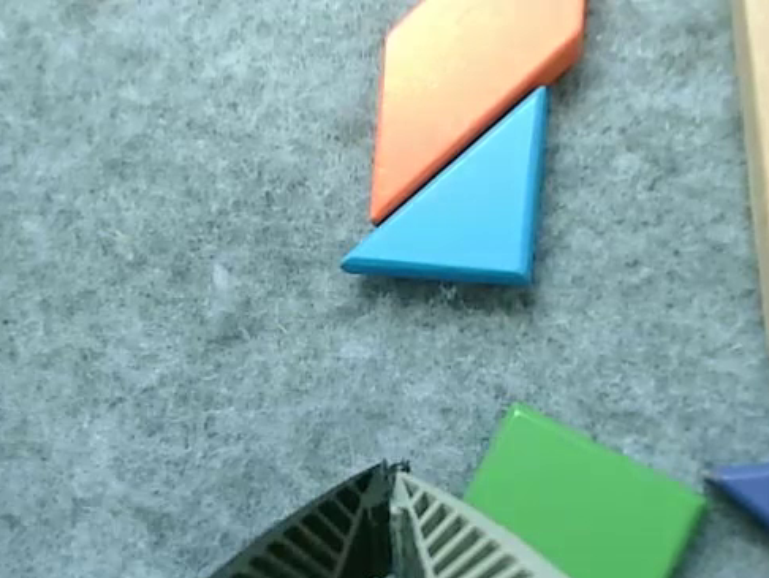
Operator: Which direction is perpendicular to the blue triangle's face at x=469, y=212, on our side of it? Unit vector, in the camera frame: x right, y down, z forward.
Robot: (-0.23, -0.22, -0.95)
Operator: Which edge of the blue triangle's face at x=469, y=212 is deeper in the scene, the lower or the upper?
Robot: The upper edge.
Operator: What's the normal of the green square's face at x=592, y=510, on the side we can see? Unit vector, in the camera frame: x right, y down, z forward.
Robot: (-0.25, -0.18, -0.95)
